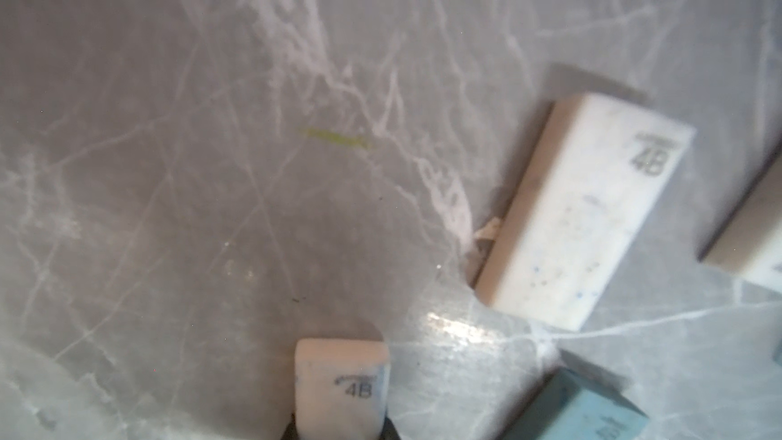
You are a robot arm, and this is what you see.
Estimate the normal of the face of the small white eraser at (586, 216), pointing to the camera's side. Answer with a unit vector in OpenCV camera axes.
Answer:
x=0.13, y=0.20, z=-0.97
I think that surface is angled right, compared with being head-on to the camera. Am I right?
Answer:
Yes
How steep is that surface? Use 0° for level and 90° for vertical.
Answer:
2 deg
